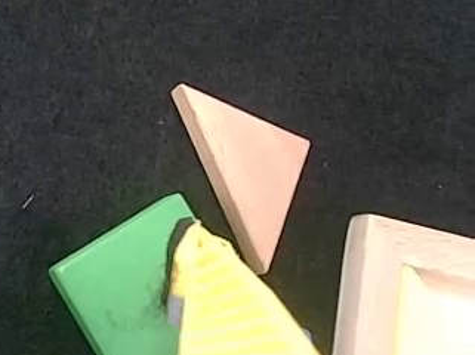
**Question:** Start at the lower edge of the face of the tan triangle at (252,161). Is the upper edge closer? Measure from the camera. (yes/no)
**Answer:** No

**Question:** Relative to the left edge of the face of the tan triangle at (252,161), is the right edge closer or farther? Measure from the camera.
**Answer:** Farther

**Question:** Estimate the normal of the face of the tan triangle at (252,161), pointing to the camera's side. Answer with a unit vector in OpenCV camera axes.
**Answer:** (0.42, -0.16, -0.90)

